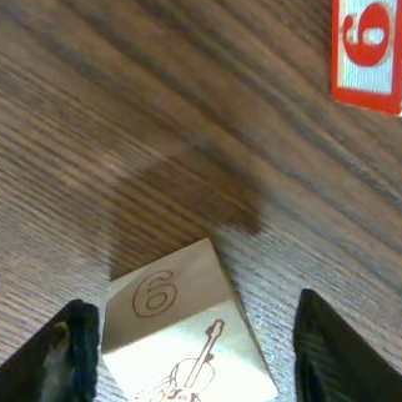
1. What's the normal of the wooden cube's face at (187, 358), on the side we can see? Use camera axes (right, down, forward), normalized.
(0.14, 0.21, -0.97)
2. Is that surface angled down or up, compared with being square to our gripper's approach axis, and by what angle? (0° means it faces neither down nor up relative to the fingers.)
Up by 17 deg
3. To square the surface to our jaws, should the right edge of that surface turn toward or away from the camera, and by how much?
Turn it toward the camera by 5 deg
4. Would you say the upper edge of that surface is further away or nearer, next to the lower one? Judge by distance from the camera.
Nearer
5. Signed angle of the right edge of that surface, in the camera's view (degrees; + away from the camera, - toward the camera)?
7
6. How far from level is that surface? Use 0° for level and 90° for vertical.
7 deg
